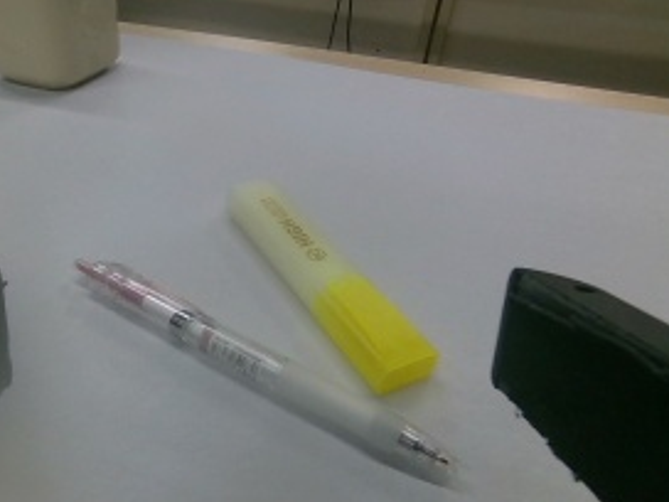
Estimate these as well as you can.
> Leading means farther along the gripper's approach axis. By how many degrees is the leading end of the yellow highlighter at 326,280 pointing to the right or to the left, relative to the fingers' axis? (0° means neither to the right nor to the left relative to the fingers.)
to the left by 23 degrees
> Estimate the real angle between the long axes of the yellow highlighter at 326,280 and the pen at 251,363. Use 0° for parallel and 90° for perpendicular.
30 degrees
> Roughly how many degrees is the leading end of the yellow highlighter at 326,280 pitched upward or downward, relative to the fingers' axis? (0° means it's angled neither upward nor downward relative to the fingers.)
upward by 19 degrees
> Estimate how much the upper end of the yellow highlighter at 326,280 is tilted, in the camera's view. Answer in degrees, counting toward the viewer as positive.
-39
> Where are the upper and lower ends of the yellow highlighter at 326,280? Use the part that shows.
239,186 and 420,382
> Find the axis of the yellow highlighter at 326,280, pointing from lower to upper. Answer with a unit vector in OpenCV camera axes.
x=-0.55, y=-0.56, z=0.62
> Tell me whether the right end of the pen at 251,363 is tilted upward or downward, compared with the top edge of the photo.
downward
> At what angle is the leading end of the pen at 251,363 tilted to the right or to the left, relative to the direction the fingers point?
to the left by 54 degrees
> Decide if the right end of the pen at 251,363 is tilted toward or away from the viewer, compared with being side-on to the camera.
toward the viewer
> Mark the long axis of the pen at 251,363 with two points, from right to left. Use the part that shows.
450,478 and 77,261
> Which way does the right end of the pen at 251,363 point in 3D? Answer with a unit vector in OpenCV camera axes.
x=0.88, y=0.39, z=-0.26
